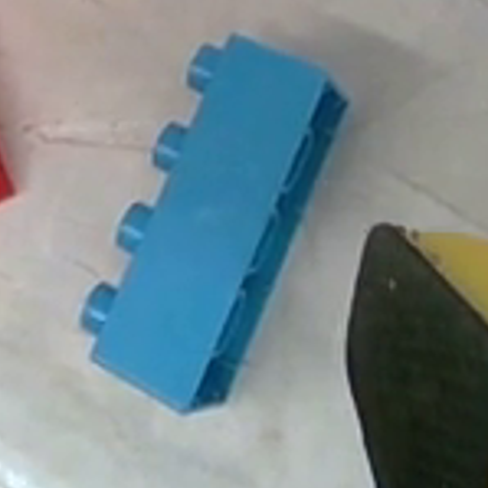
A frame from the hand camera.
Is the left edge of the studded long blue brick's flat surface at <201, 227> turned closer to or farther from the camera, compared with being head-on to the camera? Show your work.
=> Normal (right, down, forward): [-0.17, -0.04, -0.98]
Result: farther from the camera
